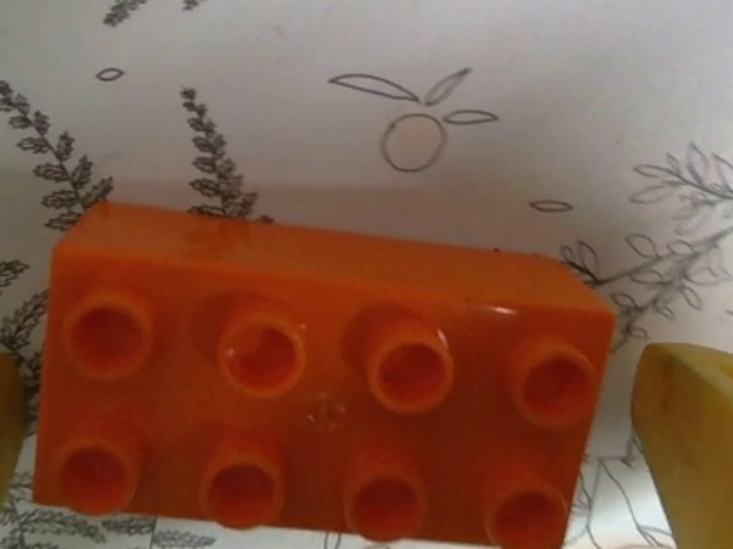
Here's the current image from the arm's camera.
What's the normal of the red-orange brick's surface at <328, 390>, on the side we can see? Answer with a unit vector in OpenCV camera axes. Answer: [0.09, 0.34, -0.94]
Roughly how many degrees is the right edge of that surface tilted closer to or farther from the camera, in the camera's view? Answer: 2° farther
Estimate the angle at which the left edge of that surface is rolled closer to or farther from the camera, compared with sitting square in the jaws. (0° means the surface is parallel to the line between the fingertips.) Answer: 1° closer
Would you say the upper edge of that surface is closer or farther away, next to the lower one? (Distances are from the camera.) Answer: closer
